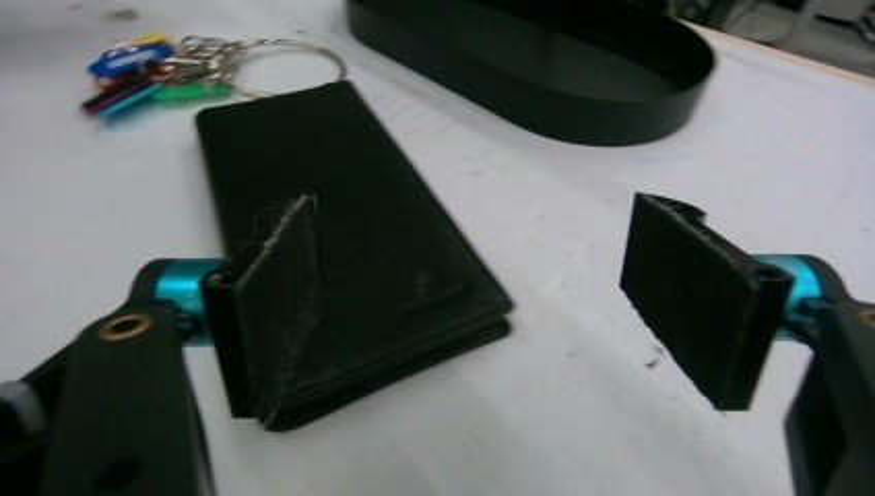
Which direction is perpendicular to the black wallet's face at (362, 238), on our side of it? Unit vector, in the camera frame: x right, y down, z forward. x=0.00, y=-0.65, z=-0.76
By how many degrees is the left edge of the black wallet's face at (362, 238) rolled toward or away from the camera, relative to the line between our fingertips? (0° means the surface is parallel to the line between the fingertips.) 1° away from the camera
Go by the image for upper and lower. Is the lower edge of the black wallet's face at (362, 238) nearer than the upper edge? yes
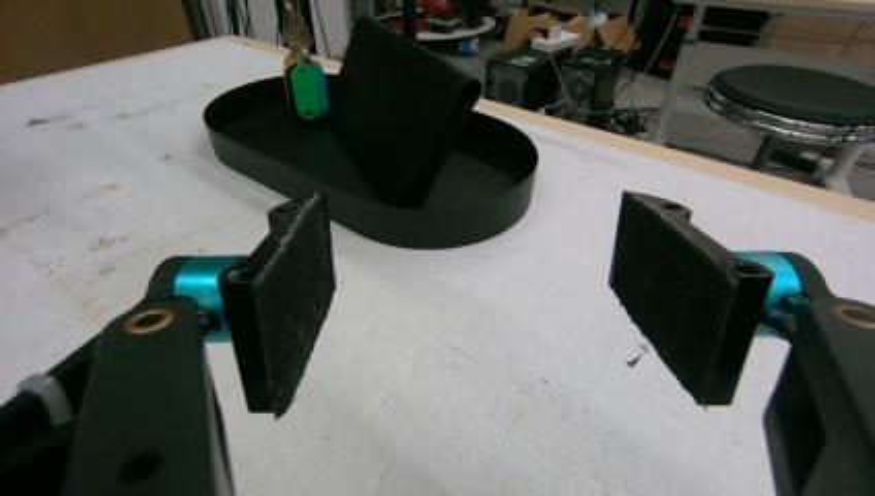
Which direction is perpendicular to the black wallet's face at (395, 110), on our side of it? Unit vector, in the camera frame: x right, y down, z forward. x=-0.77, y=-0.14, z=-0.63
